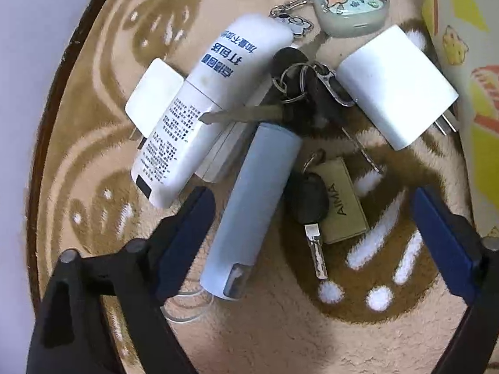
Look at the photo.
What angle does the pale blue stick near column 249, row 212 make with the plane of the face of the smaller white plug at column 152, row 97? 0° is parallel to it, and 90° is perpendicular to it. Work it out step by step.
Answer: Ends: upper column 284, row 127; lower column 216, row 296
Axis, lower to upper (right, down, forward): x=0.39, y=-0.92, z=-0.08
Other normal: x=-0.44, y=-0.06, z=-0.89
Result: 3°
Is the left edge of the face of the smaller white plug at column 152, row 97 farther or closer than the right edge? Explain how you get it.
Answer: Normal (right, down, forward): x=-0.44, y=-0.06, z=-0.89
Result: farther
